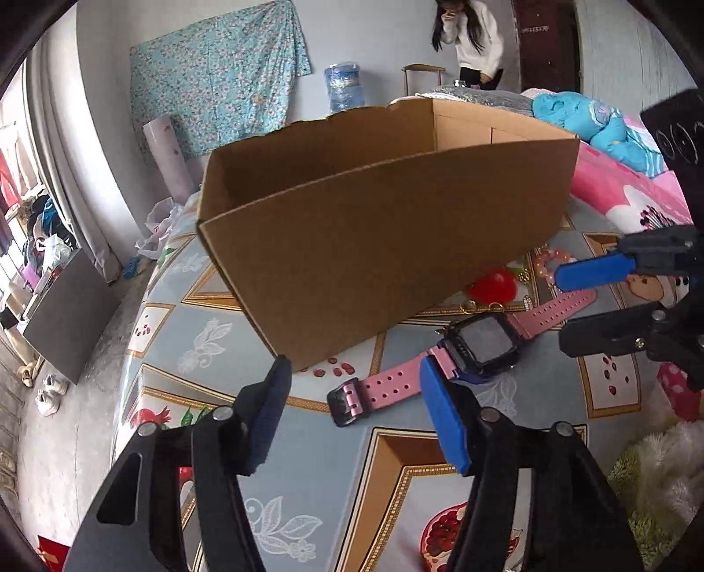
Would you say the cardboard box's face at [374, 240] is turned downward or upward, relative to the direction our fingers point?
Downward
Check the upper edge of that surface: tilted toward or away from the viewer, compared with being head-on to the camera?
Toward the viewer
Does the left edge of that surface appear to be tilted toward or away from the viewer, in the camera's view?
Toward the viewer
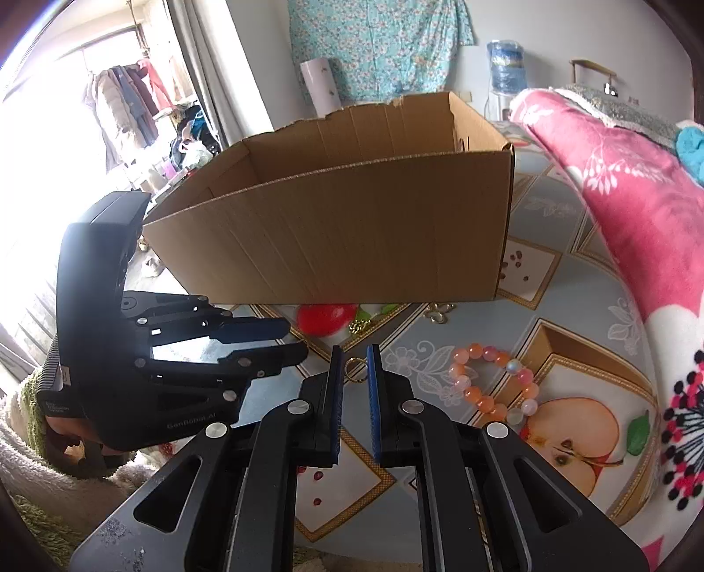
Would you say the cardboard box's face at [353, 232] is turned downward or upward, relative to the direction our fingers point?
Downward
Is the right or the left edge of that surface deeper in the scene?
The left edge
